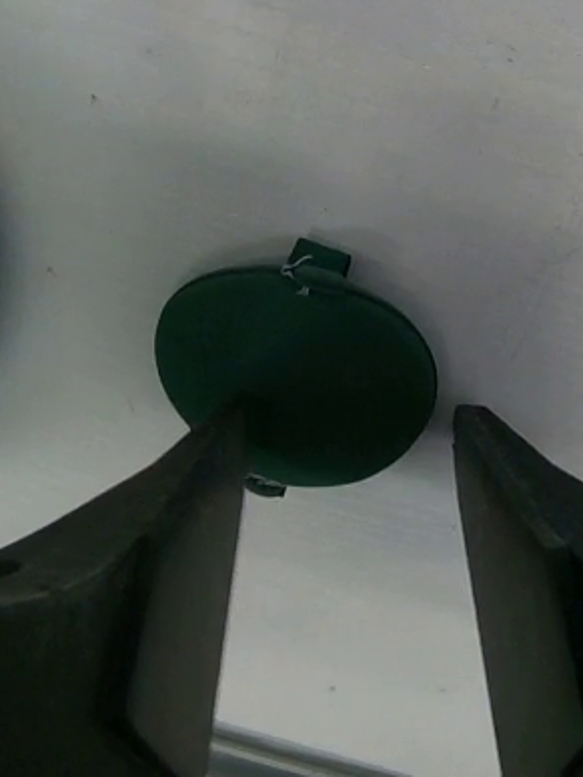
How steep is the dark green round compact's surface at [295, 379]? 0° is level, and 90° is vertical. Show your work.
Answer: Normal (right, down, forward): (-0.23, 0.59, -0.78)
Up: (-0.23, 0.59, -0.77)
Result: 0°
